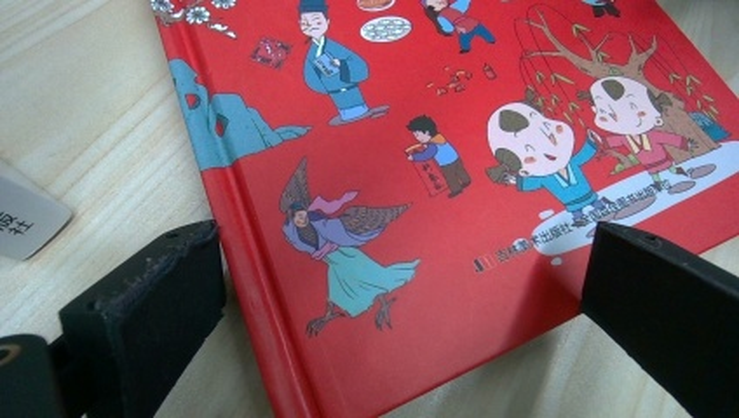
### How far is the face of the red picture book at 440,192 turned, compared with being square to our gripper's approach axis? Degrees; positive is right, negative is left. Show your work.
Normal (right, down, forward): [0.10, -0.34, -0.94]
Fingers: [0.00, -0.30, 0.95]
Result: 7

